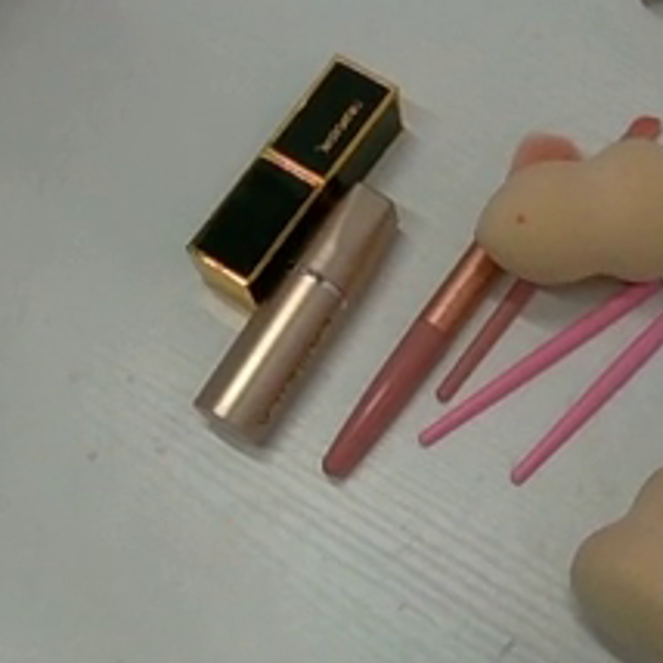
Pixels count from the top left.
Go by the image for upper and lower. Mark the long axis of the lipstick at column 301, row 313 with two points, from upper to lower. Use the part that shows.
column 387, row 198 and column 217, row 427
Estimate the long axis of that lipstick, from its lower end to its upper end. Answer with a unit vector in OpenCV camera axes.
x=0.58, y=-0.79, z=0.22
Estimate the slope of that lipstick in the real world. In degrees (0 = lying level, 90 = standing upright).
0°
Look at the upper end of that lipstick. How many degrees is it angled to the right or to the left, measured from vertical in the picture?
Right by 37°
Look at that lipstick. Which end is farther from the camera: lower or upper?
Upper
